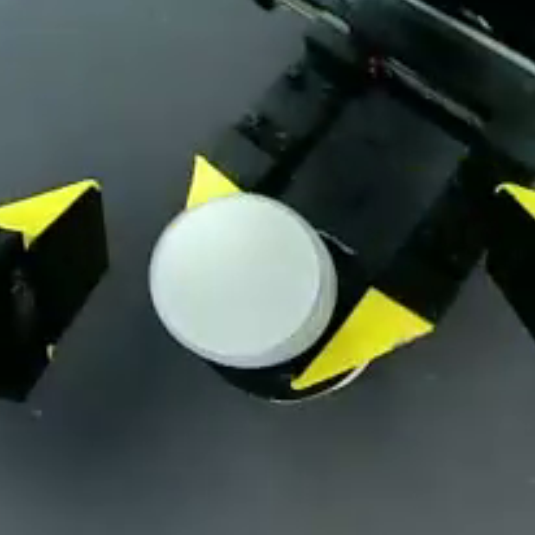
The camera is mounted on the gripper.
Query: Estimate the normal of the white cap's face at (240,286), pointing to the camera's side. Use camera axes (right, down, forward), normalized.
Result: (-0.11, -0.19, -0.98)
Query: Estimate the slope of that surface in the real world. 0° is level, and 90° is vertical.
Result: 7 degrees
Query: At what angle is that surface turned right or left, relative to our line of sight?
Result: left by 9 degrees
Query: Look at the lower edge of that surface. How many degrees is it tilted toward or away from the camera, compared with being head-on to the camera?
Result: toward by 9 degrees
